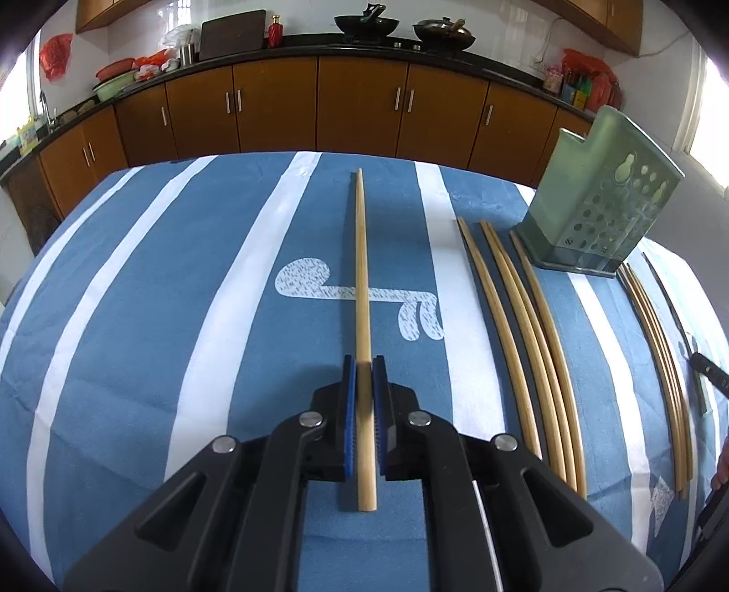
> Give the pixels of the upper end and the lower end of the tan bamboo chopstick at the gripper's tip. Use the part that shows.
(359, 168) and (367, 511)
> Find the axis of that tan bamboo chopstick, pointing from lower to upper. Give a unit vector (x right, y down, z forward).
(-0.02, -0.78, 0.62)
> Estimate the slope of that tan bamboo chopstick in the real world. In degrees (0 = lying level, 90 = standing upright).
0 degrees
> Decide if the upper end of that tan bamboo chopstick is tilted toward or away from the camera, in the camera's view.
Away
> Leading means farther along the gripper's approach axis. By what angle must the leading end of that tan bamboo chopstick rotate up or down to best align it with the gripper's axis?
Turn it down by 37 degrees
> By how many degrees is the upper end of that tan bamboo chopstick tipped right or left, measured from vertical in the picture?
Left by 1 degree
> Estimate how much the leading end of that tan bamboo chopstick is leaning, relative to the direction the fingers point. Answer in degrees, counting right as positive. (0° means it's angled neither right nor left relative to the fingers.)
-1
